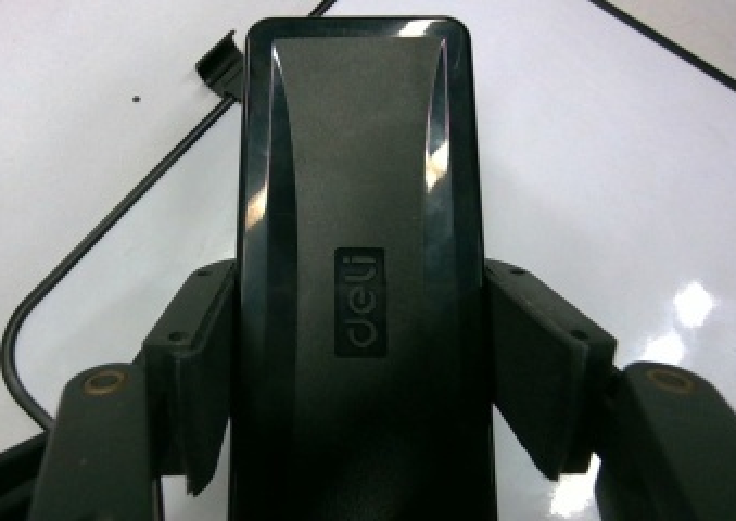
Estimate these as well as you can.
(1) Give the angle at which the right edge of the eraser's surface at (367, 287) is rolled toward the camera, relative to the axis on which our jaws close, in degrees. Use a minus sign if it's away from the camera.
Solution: 1
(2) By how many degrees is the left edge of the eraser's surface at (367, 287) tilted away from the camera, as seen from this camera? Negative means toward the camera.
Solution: -5
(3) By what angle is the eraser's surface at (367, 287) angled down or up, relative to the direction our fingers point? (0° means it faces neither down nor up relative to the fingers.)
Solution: 27 degrees up.
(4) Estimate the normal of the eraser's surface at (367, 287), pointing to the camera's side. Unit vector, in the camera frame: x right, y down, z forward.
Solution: (0.09, -0.17, -0.98)
